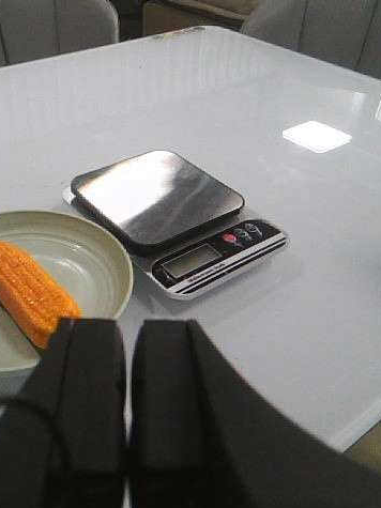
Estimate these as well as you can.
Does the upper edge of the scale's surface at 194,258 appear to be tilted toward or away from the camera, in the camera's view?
Away
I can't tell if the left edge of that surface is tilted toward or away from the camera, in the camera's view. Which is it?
Toward
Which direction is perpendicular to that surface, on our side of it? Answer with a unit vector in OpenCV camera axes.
x=0.16, y=-0.72, z=-0.67
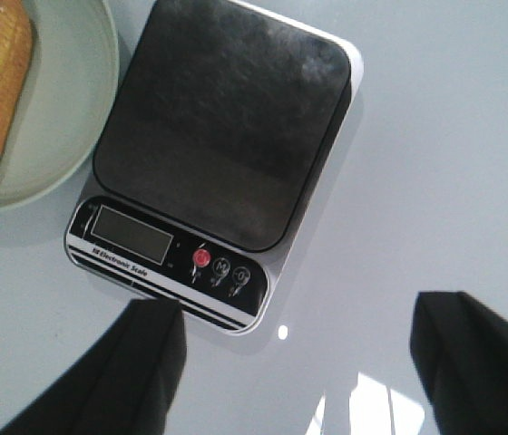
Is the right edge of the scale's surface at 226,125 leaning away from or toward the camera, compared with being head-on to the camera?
Toward
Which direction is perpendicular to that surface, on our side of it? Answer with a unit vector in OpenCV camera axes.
x=-0.17, y=-0.01, z=-0.99
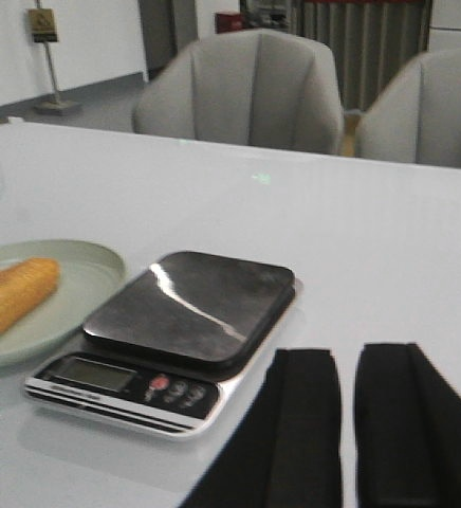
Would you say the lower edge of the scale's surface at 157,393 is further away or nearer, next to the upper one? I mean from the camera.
Nearer
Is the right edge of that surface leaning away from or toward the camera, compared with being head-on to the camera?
Toward
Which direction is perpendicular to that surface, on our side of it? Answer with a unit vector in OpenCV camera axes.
x=-0.12, y=-0.81, z=-0.57
